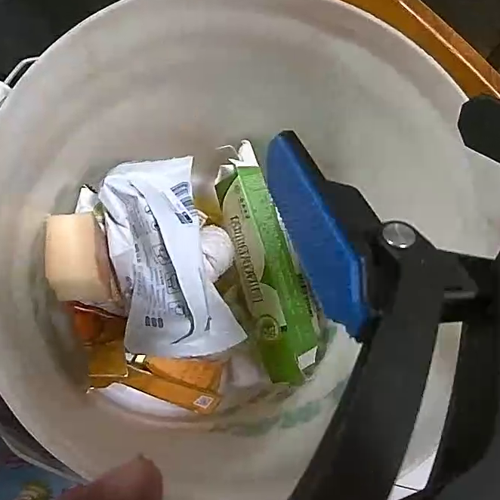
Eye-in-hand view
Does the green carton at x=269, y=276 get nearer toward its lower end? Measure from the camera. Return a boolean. False
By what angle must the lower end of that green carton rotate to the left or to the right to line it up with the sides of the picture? Turn it left by 16°.
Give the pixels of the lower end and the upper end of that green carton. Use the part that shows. x=299, y=386 and x=235, y=165
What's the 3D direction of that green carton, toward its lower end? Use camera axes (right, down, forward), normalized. (0.30, 0.95, 0.07)
